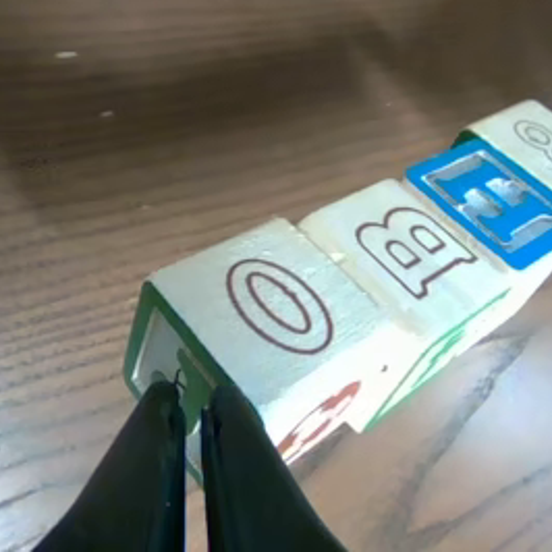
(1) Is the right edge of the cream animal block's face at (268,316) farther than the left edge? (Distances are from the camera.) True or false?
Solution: true
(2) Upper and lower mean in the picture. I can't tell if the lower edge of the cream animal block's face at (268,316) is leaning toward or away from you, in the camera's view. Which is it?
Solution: toward
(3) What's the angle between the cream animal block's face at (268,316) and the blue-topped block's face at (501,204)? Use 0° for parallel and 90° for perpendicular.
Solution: 3°
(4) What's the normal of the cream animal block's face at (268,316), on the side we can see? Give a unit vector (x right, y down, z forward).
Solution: (0.28, -0.57, -0.77)
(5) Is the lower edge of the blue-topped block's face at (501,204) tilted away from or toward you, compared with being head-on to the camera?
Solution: toward
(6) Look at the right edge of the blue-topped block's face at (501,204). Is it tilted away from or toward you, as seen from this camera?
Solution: away
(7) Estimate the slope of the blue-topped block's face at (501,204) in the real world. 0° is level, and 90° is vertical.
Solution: 45°
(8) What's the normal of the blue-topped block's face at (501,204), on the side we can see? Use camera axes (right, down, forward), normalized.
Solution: (0.32, -0.58, -0.75)
